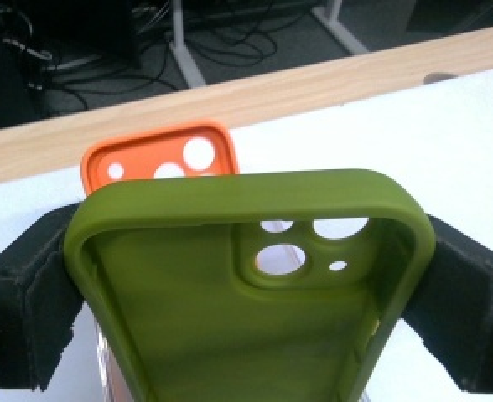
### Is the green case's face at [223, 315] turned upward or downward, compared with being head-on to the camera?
down

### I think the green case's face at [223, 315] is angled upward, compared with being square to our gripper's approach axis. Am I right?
no

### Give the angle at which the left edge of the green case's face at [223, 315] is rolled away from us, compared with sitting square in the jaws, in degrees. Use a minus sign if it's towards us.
-1

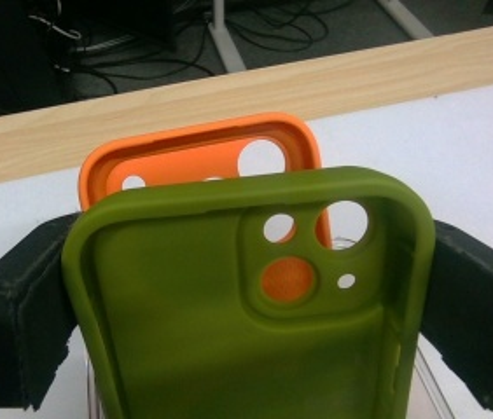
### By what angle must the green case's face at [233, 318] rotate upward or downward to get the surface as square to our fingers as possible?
turn it up by 5°

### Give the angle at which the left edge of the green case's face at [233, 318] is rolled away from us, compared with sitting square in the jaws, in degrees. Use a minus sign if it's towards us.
-3

